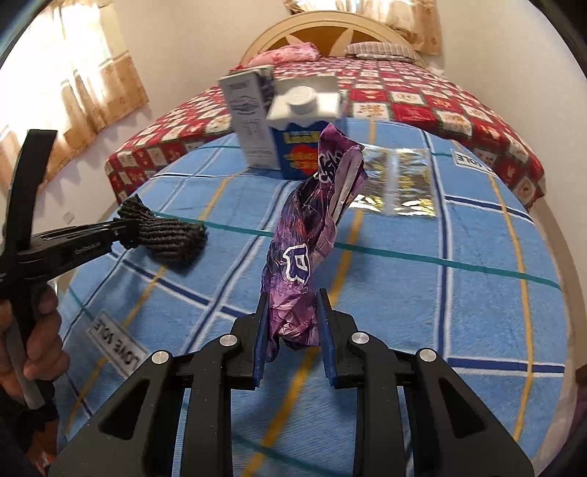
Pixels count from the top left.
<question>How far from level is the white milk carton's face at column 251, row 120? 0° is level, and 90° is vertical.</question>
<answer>89°</answer>
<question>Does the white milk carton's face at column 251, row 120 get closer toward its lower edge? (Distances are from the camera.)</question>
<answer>no</answer>
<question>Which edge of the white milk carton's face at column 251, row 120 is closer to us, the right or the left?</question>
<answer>right</answer>
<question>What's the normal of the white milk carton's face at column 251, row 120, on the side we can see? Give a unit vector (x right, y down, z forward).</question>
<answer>[-0.42, 0.71, -0.56]</answer>
